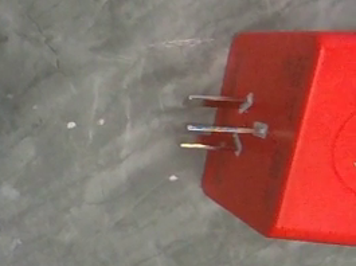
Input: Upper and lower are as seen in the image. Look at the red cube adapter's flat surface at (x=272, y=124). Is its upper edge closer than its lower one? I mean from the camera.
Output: no
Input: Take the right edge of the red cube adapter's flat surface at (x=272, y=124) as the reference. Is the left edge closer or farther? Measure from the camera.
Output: farther
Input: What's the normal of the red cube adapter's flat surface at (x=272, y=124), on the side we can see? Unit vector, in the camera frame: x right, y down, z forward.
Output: x=-0.95, y=-0.09, z=-0.29
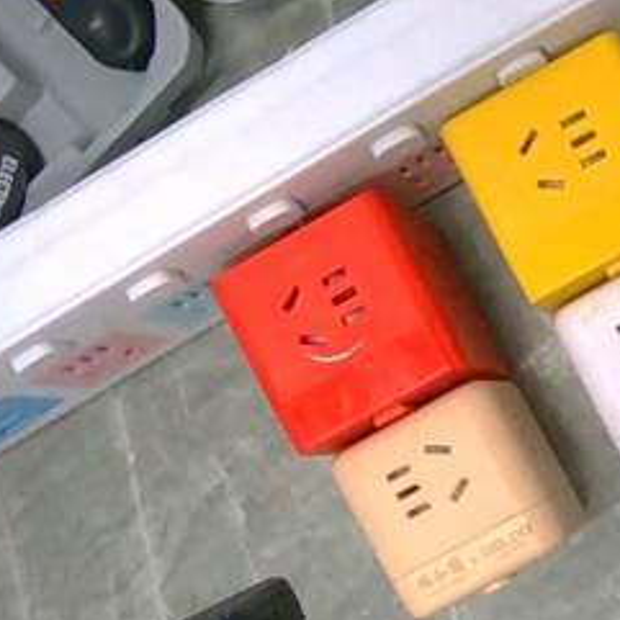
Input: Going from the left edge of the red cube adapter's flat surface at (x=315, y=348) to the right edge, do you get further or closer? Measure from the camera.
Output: closer
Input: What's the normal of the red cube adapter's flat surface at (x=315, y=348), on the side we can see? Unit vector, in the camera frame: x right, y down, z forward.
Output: x=-0.38, y=-0.09, z=-0.92
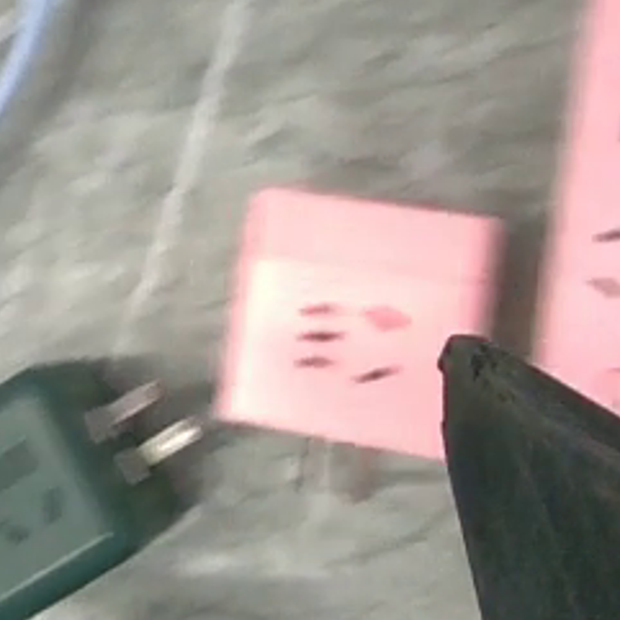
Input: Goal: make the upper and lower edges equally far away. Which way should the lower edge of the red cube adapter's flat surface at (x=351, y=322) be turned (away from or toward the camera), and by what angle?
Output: turn it 1° toward the camera
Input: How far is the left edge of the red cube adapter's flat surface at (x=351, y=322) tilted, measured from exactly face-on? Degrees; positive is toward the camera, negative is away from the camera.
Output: -6
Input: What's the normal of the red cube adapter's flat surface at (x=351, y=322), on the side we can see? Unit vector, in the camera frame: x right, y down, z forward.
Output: x=-0.13, y=0.01, z=-0.99
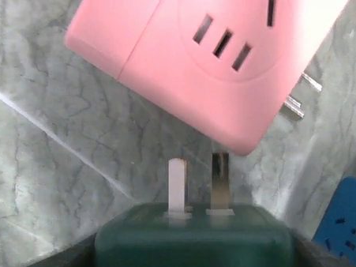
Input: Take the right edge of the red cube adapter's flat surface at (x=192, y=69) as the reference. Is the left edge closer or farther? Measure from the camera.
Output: closer
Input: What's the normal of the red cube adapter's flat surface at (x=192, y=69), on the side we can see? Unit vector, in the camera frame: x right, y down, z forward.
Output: x=0.11, y=0.14, z=-0.98
